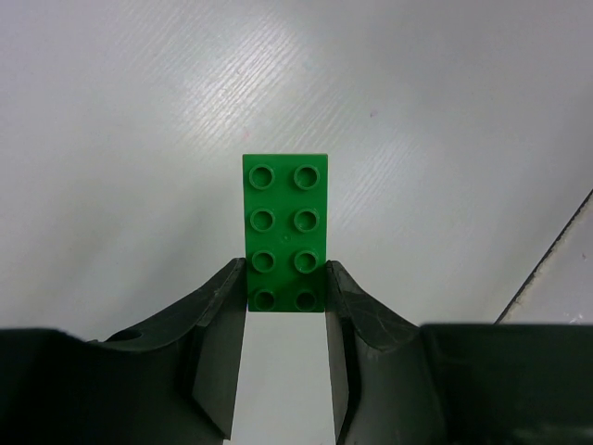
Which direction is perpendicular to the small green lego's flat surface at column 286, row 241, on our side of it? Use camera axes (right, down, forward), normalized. x=-0.01, y=0.14, z=-0.99
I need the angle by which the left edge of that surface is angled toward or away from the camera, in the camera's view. Away from the camera by 2 degrees.
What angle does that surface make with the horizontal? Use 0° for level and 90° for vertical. 18 degrees.
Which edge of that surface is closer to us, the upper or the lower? The upper edge.
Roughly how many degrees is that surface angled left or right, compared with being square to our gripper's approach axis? Right by 1 degree.
